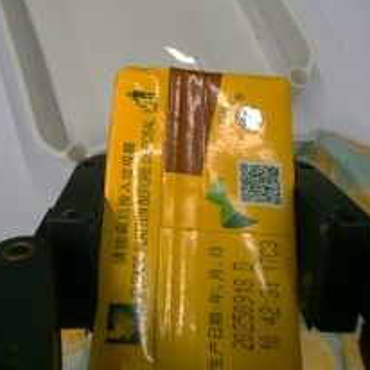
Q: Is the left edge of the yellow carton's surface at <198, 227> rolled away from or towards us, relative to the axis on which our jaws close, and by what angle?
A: 0°
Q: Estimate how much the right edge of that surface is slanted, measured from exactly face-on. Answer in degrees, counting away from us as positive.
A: 7
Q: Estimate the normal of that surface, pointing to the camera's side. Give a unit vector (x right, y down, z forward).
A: (0.08, -0.23, -0.97)
